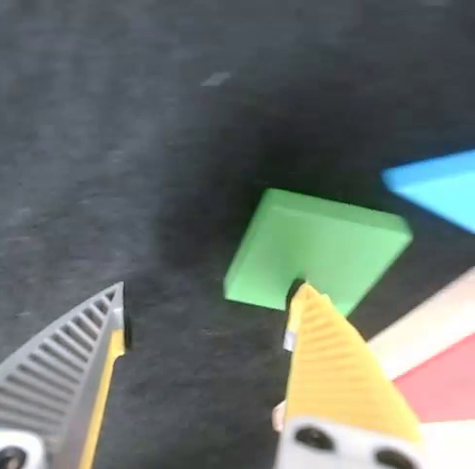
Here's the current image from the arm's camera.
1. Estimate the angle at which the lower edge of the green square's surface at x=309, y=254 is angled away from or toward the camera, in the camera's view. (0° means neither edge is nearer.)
Away by 44°.
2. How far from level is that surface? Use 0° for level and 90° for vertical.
2°.
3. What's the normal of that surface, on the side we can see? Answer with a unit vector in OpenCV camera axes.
[0.02, 0.66, -0.75]
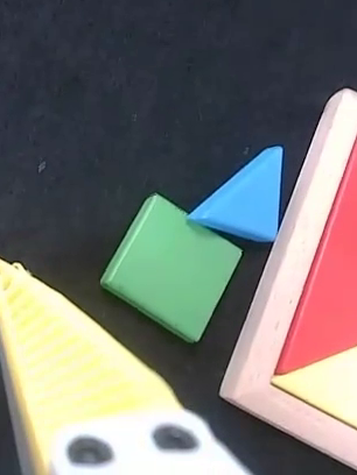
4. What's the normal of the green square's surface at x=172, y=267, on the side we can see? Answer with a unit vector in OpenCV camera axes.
[0.41, -0.10, -0.91]
